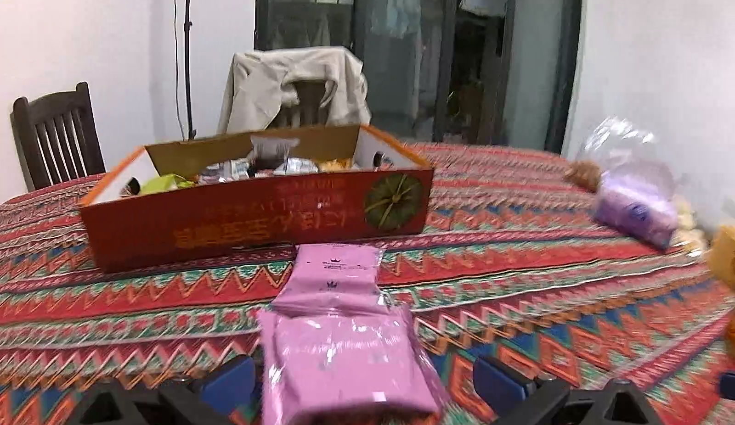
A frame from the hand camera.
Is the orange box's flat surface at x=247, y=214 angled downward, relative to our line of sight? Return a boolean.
true
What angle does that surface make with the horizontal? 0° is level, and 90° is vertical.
88 degrees
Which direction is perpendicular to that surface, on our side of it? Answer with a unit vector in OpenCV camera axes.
x=0.31, y=0.45, z=-0.84
